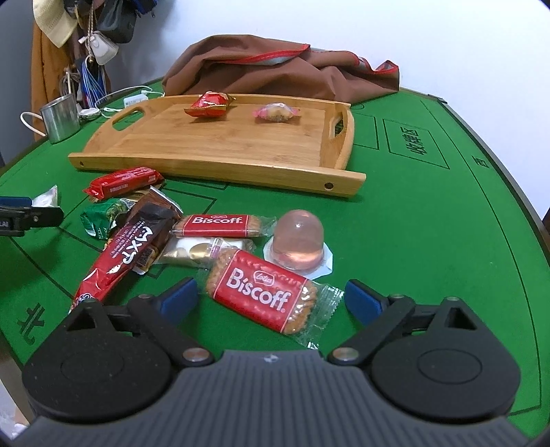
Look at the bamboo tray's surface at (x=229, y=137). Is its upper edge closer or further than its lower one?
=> Further.
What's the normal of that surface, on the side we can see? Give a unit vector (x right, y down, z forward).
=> x=0.02, y=-0.74, z=-0.67
